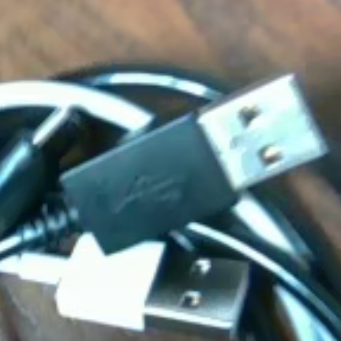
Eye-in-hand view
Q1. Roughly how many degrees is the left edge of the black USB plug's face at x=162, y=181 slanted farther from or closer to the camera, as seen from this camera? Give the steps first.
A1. Normal (right, down, forward): (-0.07, 0.21, -0.98)
Result: 5° farther from the camera

